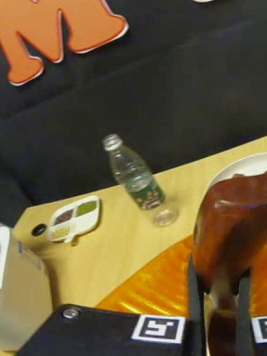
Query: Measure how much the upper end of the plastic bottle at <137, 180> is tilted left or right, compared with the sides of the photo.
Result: 34 degrees left
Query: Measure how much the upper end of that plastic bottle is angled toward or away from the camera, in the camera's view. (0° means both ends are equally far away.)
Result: 23 degrees toward the camera
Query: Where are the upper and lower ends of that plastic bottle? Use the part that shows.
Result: <108, 135> and <168, 224>
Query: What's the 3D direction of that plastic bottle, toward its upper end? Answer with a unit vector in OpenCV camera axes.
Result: [-0.47, -0.81, -0.36]
